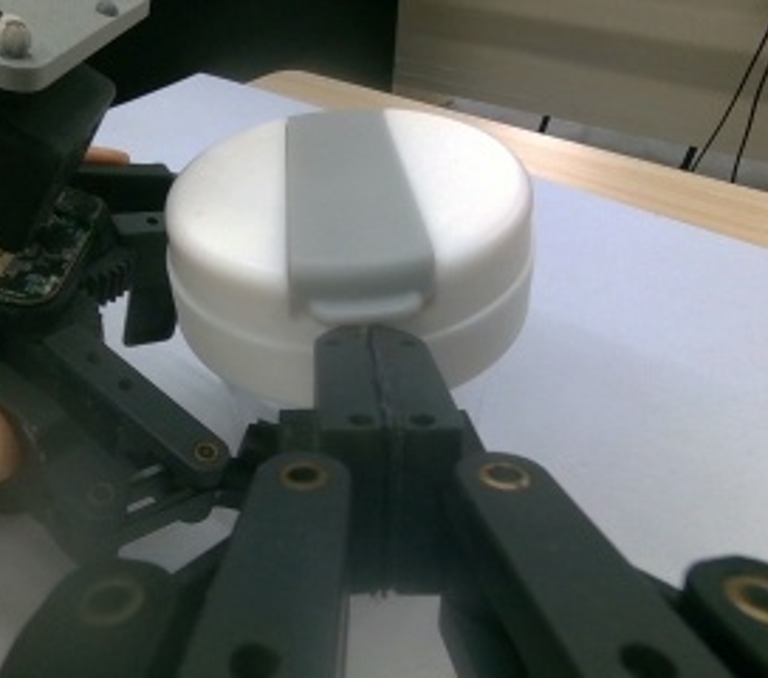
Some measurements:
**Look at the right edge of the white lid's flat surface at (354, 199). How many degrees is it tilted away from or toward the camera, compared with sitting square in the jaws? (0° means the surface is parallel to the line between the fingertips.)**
Toward by 4°

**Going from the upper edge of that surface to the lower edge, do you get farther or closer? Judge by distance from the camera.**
Closer

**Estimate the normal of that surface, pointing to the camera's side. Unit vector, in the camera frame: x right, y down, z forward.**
x=0.02, y=-0.73, z=-0.68

